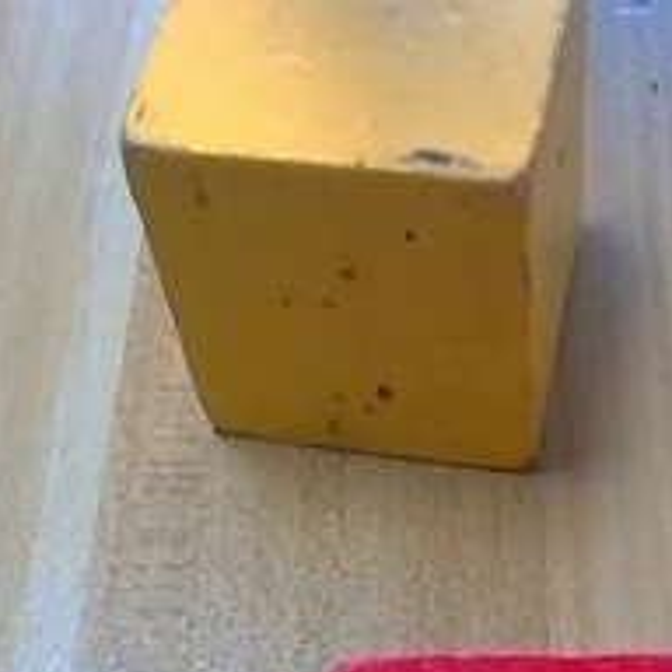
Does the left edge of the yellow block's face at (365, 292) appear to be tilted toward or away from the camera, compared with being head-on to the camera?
Away

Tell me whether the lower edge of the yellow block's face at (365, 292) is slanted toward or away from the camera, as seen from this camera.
Away

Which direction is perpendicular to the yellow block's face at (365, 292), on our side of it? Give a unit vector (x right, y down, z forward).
[-0.22, 0.73, -0.65]

